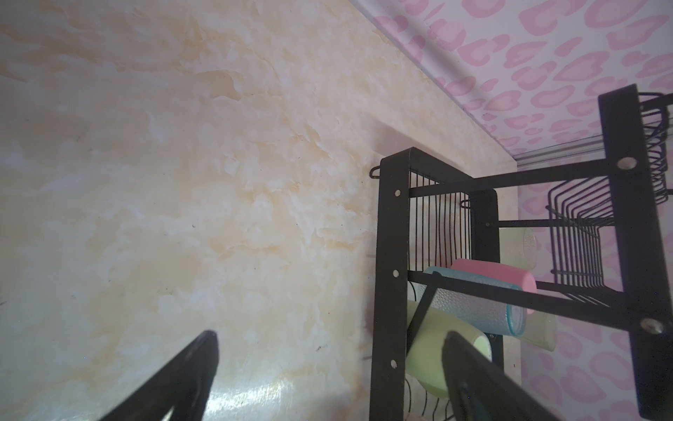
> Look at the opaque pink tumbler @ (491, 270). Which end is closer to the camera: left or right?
the right end
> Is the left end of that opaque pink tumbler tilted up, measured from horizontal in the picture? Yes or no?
yes
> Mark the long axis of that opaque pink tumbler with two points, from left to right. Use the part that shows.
(452, 261) and (538, 282)
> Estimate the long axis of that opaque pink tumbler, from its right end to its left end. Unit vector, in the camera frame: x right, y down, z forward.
x=-0.53, y=-0.04, z=0.85
